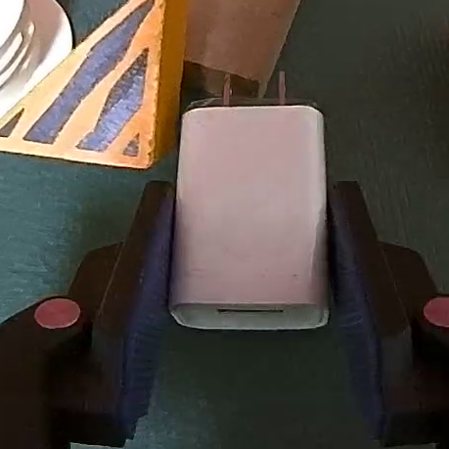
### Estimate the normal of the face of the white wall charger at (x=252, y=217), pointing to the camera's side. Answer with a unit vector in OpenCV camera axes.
x=-0.08, y=-0.27, z=-0.96

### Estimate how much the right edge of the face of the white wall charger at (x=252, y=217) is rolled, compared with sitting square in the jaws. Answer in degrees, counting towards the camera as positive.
3

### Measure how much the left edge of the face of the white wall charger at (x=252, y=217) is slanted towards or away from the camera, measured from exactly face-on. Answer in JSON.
{"direction": "away", "degrees": 2}

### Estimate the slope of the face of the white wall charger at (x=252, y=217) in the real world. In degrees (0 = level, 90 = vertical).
6 deg

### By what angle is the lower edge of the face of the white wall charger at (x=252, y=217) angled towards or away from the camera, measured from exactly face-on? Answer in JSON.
{"direction": "towards", "degrees": 16}

